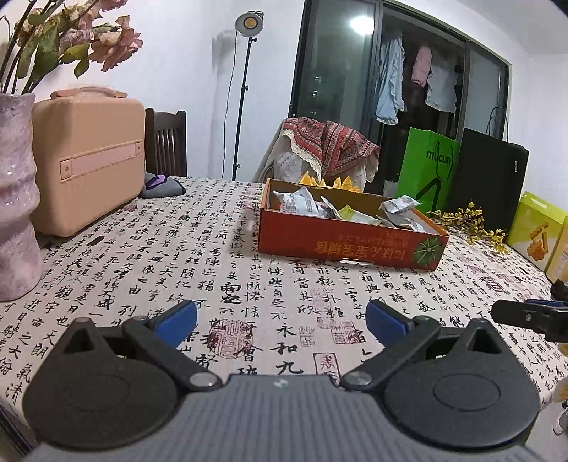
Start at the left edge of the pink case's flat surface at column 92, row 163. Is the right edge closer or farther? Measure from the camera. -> Farther
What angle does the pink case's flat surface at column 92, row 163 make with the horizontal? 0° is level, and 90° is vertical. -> 90°
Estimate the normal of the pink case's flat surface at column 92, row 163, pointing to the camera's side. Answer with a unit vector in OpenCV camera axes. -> [0.99, 0.14, 0.02]
